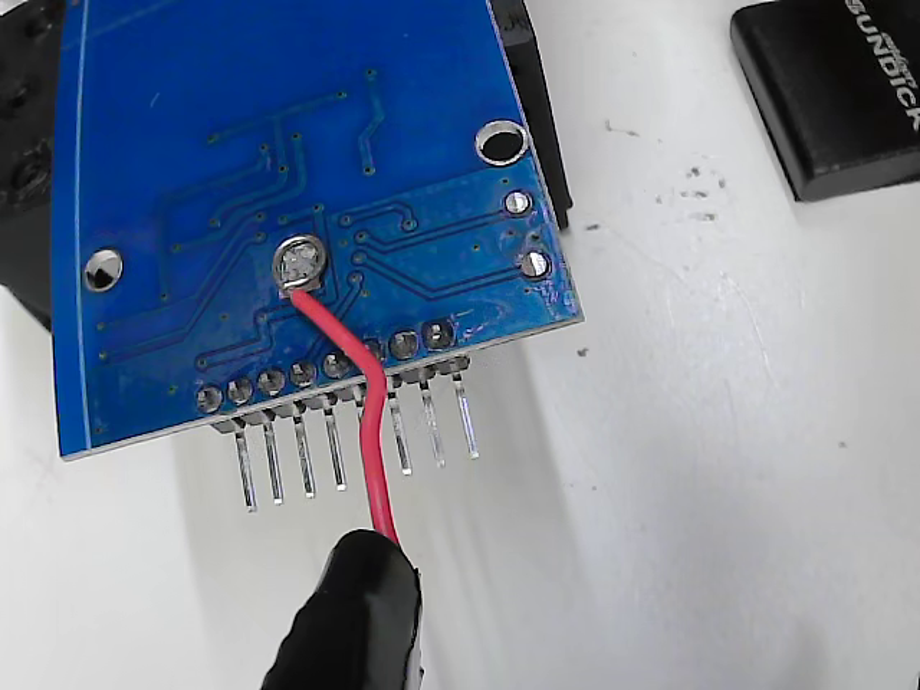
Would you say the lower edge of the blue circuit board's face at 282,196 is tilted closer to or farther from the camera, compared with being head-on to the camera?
Closer
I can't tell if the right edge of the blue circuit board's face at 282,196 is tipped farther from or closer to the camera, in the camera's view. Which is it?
Closer
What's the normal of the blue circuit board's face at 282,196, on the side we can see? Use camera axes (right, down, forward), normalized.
x=-0.19, y=-0.35, z=-0.92
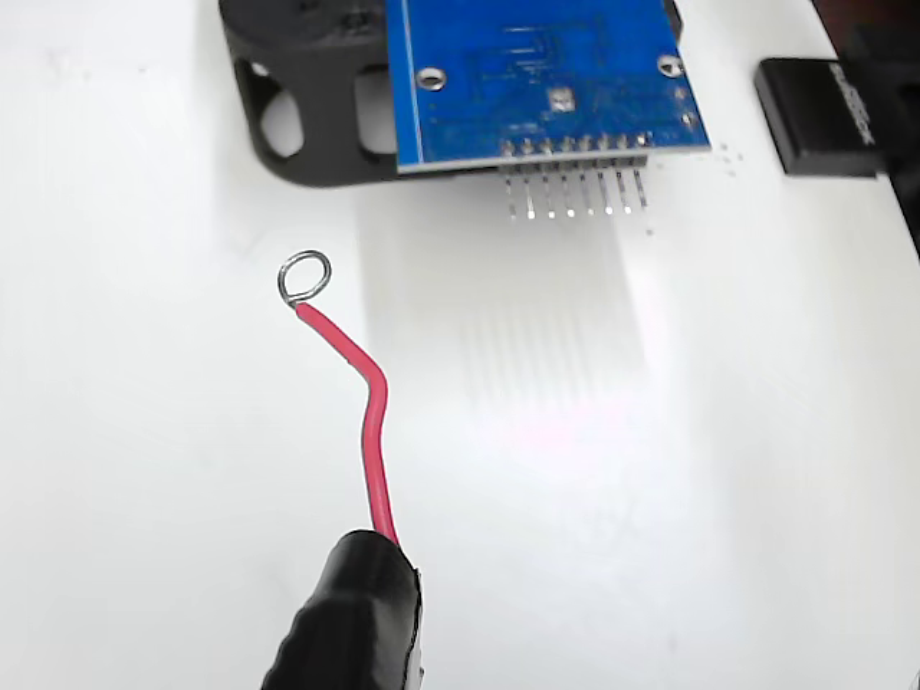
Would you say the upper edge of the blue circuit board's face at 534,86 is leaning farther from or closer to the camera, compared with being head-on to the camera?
Farther
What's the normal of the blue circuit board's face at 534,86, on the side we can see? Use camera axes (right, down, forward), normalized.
x=0.02, y=-0.46, z=-0.89
